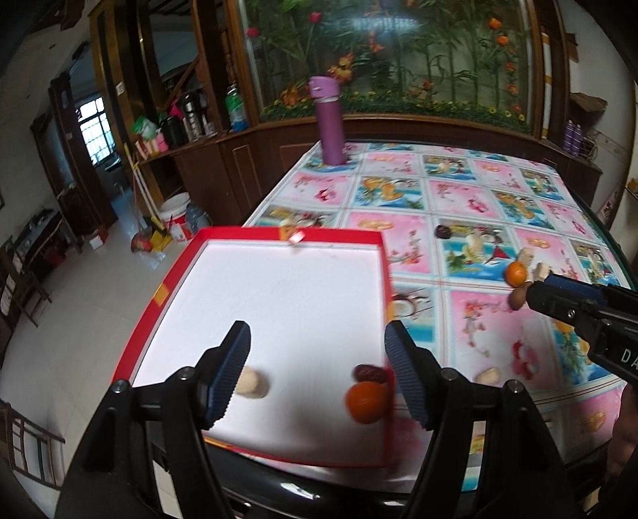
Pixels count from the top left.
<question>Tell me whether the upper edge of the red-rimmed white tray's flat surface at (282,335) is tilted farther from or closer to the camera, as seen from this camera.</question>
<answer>farther</answer>
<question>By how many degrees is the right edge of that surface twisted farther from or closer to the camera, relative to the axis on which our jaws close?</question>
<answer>closer by 5 degrees</answer>
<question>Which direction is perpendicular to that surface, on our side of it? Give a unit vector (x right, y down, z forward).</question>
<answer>[-0.07, -0.74, -0.67]</answer>
